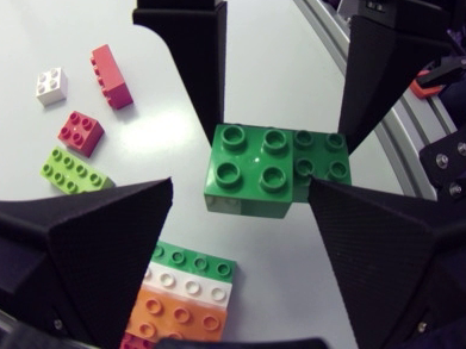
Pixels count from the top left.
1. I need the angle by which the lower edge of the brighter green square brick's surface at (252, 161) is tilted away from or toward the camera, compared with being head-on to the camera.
Toward by 27 deg
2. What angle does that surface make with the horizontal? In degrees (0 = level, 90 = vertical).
5 deg
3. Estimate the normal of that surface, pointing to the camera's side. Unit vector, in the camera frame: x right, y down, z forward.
x=0.03, y=-0.41, z=-0.91
